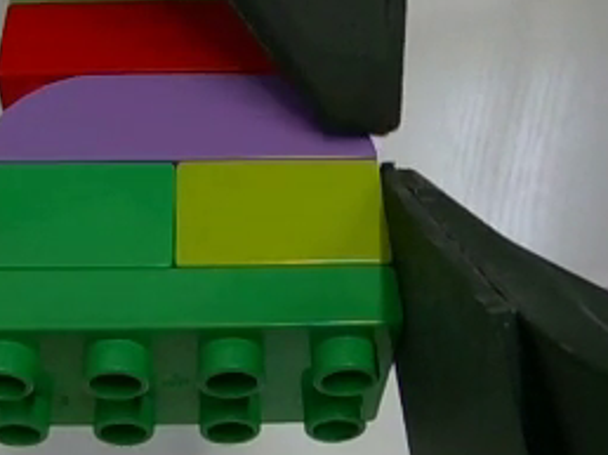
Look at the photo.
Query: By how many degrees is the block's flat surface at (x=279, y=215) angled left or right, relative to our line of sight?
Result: 4° right
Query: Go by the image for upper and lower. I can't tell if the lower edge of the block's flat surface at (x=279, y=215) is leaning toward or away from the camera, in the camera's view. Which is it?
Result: toward the camera
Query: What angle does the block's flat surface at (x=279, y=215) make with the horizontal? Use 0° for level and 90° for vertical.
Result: 25°
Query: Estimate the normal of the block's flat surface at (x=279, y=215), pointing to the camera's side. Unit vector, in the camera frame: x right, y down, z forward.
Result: x=0.08, y=-0.53, z=-0.84
